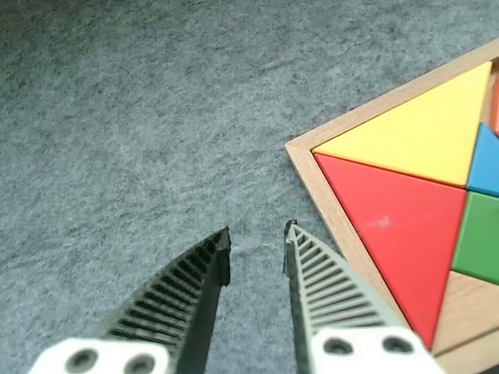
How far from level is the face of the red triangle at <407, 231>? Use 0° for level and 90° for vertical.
2°.
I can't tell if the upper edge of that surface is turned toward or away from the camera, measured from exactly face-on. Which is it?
Away.
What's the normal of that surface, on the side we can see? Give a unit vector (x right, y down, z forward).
x=-0.26, y=-0.35, z=-0.90
